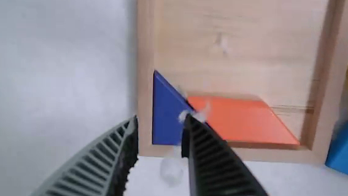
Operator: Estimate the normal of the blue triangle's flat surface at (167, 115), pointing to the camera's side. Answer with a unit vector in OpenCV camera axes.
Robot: x=-0.01, y=0.36, z=-0.93
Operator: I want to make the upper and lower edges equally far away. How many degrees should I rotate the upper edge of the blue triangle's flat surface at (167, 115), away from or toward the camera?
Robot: turn it away from the camera by 25°
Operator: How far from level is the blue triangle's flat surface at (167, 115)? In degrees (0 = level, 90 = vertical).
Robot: 2°
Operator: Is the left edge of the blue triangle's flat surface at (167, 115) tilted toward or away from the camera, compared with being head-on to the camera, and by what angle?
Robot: away from the camera by 2°
